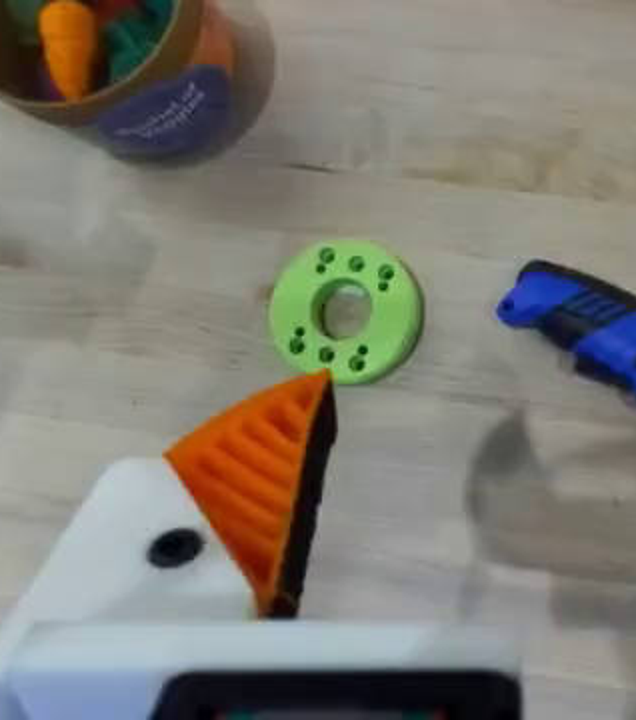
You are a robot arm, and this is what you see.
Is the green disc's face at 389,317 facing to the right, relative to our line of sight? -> nope
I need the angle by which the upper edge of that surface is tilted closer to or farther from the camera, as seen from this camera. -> farther by 11 degrees
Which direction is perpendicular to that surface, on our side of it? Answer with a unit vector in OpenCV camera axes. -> x=-0.31, y=-0.13, z=-0.94
